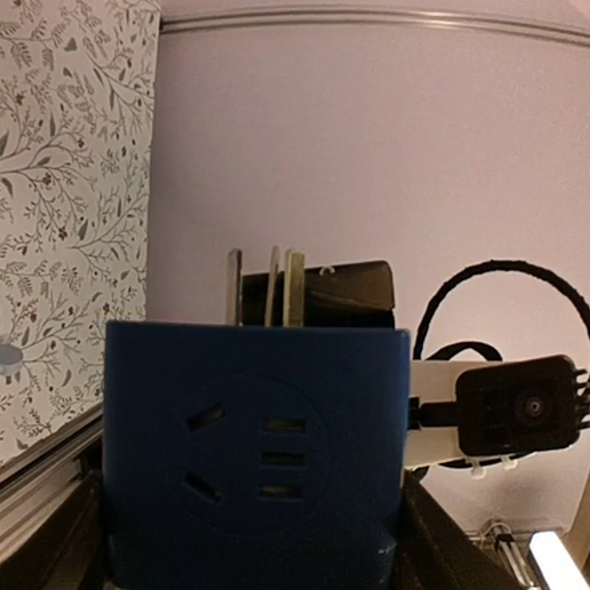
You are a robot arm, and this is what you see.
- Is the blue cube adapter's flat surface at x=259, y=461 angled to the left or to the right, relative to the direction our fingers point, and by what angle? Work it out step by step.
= Normal (right, down, forward): x=-0.03, y=-0.10, z=-0.99
Fingers: x=-0.09, y=-0.48, z=0.87
Result: 9° left
